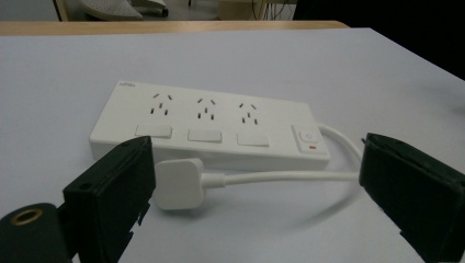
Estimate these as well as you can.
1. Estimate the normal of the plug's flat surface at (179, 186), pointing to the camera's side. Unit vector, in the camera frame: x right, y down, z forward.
x=-0.01, y=0.10, z=-0.99
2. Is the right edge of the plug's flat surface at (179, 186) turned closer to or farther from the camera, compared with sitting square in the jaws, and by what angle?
closer by 1°
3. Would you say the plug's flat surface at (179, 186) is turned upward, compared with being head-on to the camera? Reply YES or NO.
NO
